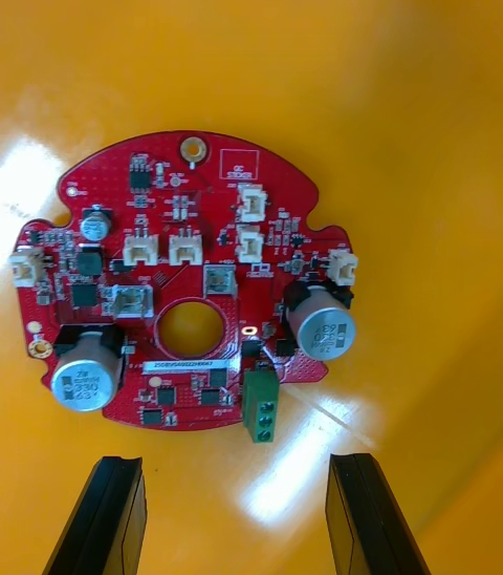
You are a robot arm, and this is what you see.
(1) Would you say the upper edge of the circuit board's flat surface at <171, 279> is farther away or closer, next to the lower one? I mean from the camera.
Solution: Closer.
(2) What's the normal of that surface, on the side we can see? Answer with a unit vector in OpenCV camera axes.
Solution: x=0.16, y=0.40, z=-0.90
